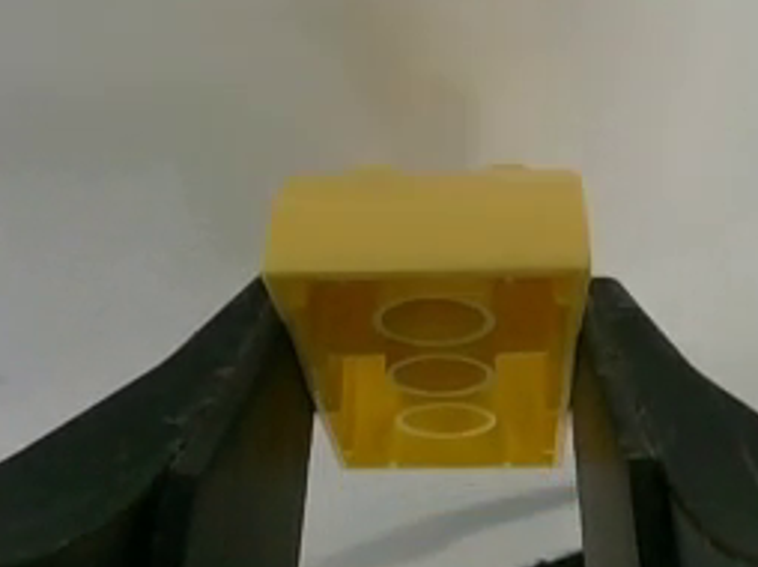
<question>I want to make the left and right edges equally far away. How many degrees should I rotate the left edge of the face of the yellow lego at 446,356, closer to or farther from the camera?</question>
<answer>Turn it 1 degree closer to the camera</answer>
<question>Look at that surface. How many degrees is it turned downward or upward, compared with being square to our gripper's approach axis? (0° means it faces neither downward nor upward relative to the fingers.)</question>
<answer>7 degrees downward</answer>
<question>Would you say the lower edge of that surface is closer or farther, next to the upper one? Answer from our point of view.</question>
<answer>Farther</answer>
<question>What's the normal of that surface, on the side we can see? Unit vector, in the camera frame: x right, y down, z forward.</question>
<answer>[-0.04, 0.89, -0.45]</answer>
